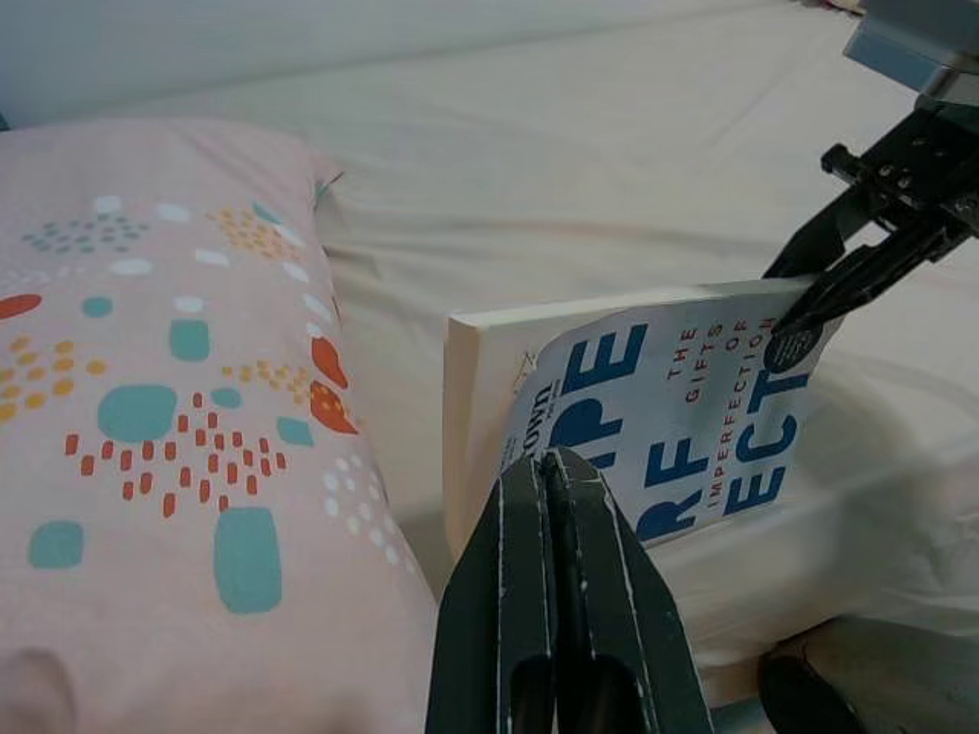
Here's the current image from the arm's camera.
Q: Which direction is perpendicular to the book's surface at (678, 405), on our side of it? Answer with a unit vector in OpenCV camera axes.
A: [0.44, 0.45, -0.78]
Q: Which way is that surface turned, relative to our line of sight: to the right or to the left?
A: To the right
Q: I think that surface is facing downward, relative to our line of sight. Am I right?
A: Yes
